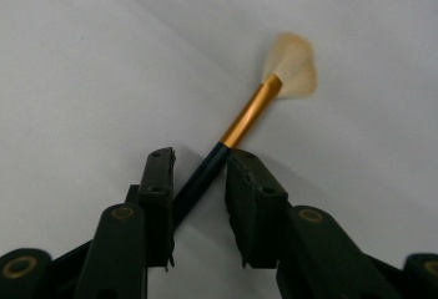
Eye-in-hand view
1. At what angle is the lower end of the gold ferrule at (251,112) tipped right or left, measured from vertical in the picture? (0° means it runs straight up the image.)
38° left
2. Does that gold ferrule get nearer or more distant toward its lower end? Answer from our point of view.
nearer
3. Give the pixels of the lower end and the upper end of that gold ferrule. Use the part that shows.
(225,145) and (278,77)
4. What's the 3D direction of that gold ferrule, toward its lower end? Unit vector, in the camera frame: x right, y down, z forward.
x=-0.59, y=0.76, z=-0.28
